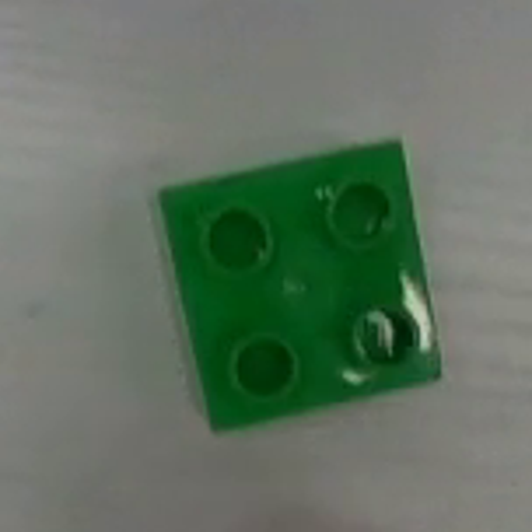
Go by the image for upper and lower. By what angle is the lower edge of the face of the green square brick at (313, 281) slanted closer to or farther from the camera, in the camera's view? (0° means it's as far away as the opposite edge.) Farther by 5°.
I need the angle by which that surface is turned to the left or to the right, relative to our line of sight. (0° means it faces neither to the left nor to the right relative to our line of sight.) Right by 10°.
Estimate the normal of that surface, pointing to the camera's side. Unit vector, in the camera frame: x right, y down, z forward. [0.14, 0.07, -0.99]
